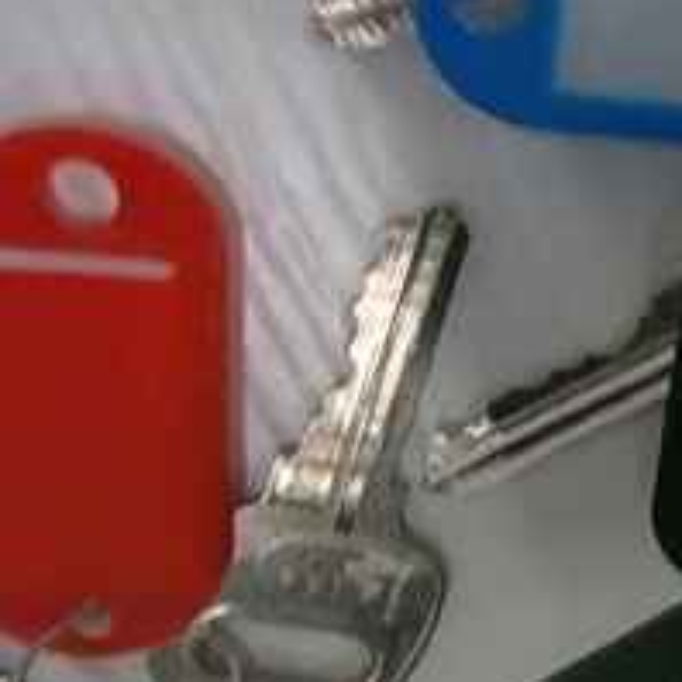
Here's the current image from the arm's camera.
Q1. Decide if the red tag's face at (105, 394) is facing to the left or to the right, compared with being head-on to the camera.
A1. to the left

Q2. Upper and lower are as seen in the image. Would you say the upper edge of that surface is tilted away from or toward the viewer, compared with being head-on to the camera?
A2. toward the viewer

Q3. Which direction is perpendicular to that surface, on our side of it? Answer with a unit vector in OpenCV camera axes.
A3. (-0.14, 0.24, -0.96)

